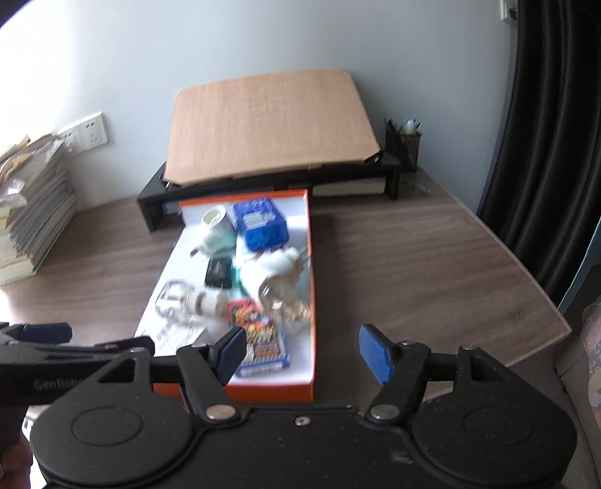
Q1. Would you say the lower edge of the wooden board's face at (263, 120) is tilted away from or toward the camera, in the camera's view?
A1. Toward the camera.

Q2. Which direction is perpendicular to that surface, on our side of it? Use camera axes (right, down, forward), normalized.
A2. (0.02, -0.30, -0.95)

